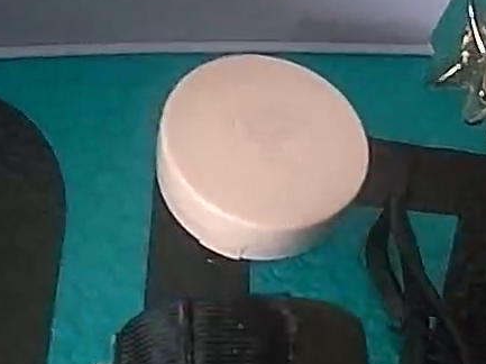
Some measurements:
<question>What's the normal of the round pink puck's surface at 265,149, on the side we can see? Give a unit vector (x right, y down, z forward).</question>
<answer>(0.19, -0.50, -0.85)</answer>
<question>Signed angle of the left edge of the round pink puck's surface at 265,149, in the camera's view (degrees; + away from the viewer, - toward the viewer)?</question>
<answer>-15</answer>
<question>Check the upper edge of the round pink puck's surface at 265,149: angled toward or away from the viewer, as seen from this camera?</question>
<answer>away</answer>
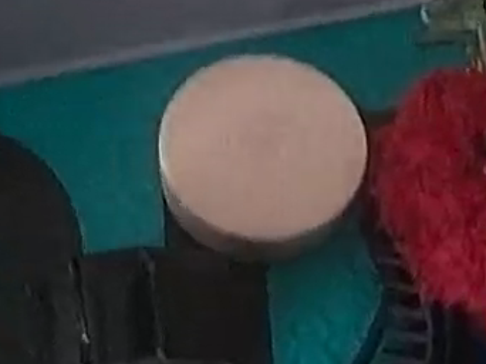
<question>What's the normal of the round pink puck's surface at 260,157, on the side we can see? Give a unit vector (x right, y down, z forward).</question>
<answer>(0.06, -0.43, -0.90)</answer>
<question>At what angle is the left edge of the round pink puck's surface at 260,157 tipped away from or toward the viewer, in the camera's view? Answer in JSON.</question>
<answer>{"direction": "toward", "degrees": 5}</answer>
